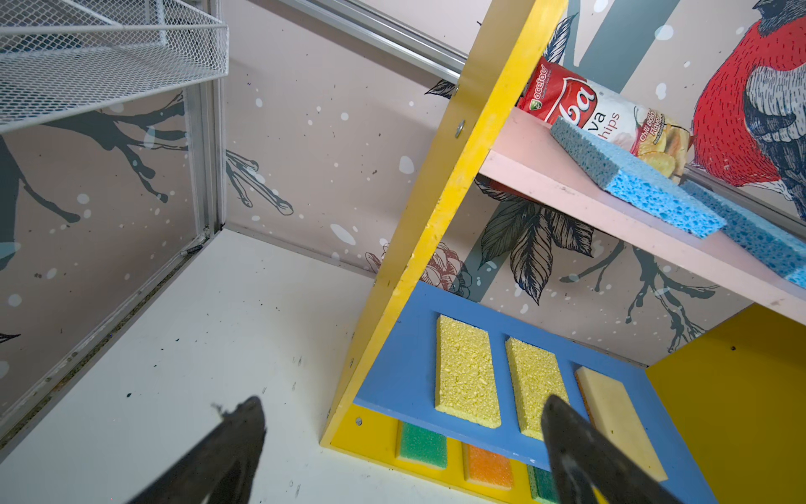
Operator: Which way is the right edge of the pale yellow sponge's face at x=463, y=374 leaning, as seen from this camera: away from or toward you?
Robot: away
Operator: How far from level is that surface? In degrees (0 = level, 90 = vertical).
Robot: 0°
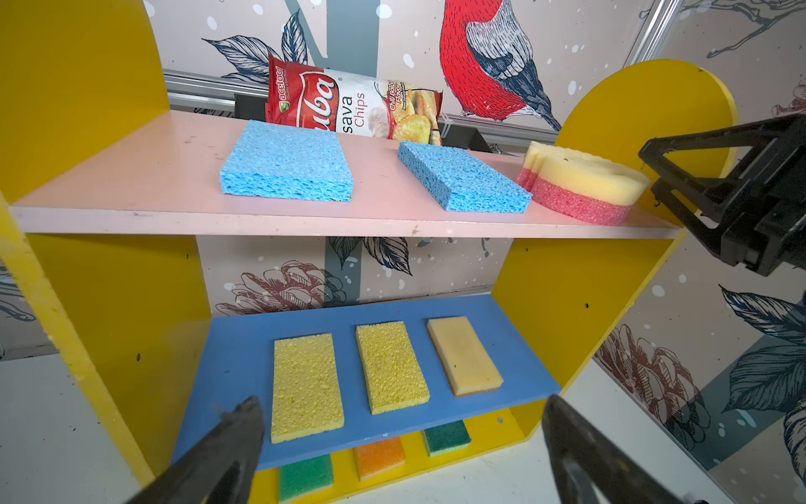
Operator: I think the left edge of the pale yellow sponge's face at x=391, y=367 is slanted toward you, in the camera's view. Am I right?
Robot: yes
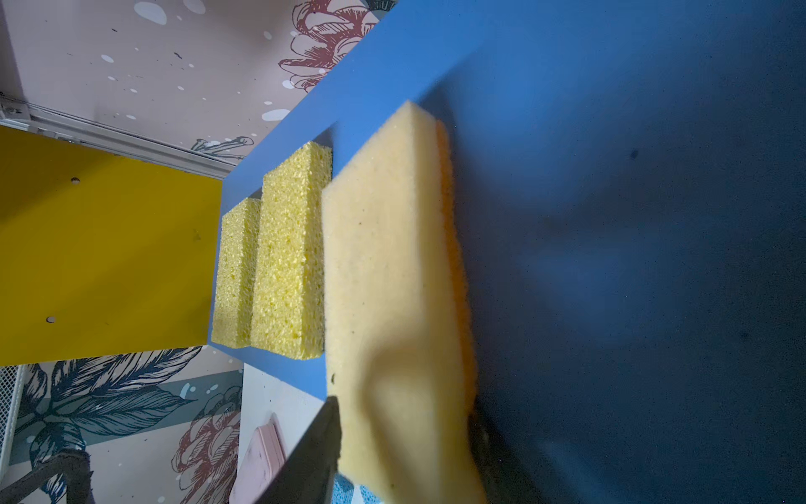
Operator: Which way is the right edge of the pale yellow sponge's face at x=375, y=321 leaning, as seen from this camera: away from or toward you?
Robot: toward
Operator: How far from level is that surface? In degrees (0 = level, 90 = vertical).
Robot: 5°
